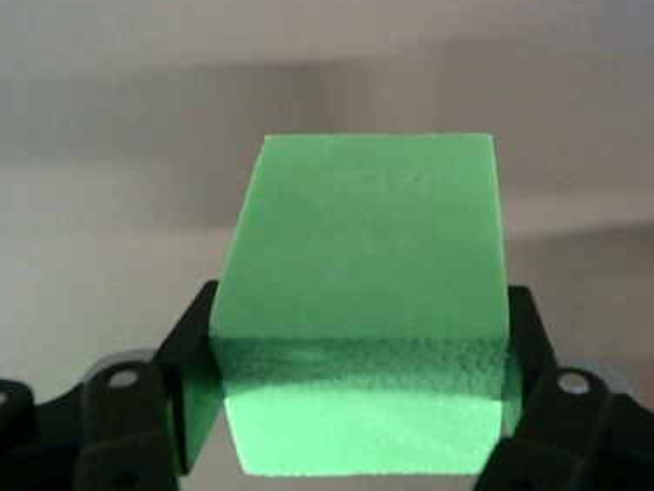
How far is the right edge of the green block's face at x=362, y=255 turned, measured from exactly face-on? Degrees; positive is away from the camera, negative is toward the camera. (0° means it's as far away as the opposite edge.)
-5

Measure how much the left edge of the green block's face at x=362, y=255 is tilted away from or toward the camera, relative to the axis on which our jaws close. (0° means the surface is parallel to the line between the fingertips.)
0 degrees.

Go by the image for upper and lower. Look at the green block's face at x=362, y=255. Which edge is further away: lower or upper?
Upper.

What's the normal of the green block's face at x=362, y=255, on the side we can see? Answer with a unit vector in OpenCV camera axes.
(-0.10, -0.63, -0.77)

